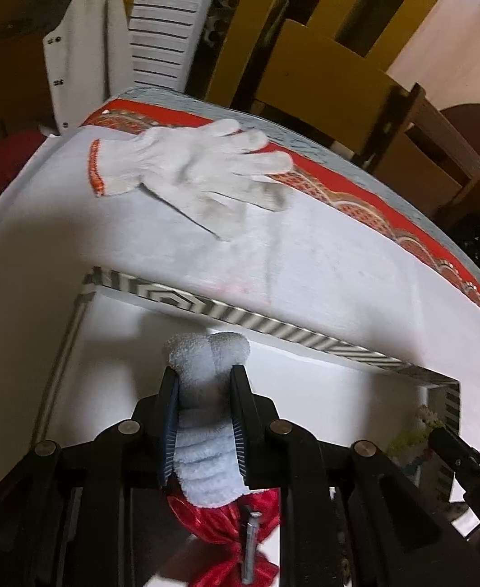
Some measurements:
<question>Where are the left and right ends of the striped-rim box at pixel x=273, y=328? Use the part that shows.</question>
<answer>x=87, y=270 and x=455, y=383</answer>
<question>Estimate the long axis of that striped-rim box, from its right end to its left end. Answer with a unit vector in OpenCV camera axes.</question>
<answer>(-0.92, -0.30, -0.25)</answer>
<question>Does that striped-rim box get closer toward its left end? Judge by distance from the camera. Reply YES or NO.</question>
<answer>YES</answer>
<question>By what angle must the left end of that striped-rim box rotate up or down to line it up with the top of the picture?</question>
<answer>Turn it down by 17 deg.</answer>
